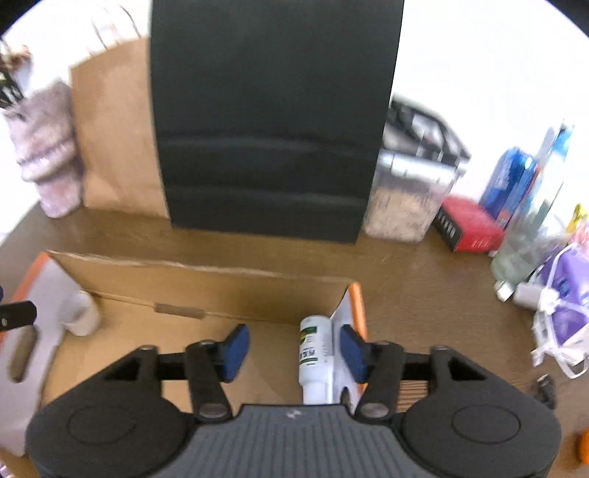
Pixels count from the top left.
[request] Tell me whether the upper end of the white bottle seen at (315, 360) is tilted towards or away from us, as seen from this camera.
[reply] away
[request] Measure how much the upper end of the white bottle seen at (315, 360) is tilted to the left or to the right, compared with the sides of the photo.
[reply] right by 1°
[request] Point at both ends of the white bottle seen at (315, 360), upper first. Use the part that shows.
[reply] (316, 315) and (315, 404)
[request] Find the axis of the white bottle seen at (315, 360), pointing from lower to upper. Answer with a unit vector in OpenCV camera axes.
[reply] [0.04, -0.72, 0.70]
